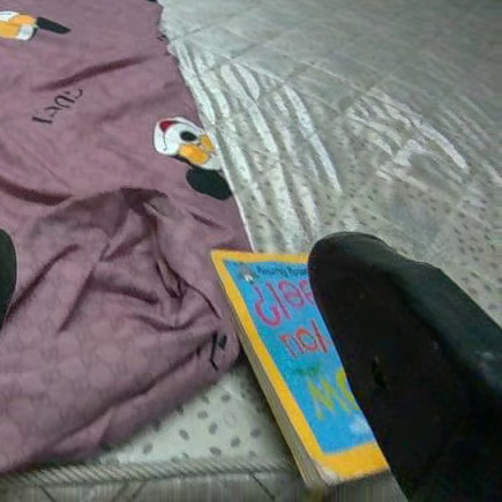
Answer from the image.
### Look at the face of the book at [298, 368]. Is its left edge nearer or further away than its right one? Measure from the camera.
nearer

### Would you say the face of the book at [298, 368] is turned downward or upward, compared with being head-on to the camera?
up

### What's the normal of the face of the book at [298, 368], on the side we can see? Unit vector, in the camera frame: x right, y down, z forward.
(0.52, -0.66, -0.55)

